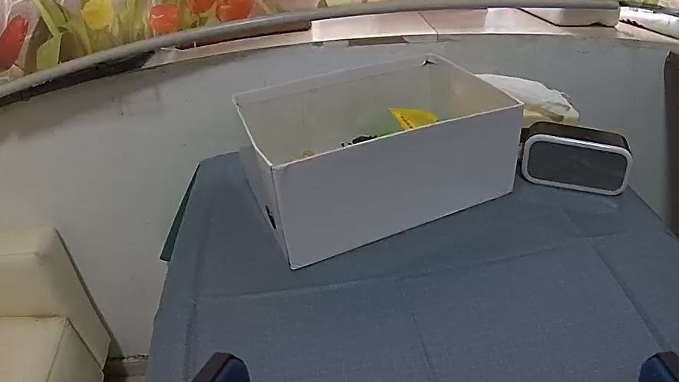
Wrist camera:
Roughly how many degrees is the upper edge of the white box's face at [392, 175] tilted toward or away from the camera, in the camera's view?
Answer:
31° toward.
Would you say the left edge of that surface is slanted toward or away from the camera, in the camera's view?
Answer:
Toward.
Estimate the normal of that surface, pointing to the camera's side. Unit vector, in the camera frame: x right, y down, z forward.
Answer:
[0.38, 0.48, -0.79]
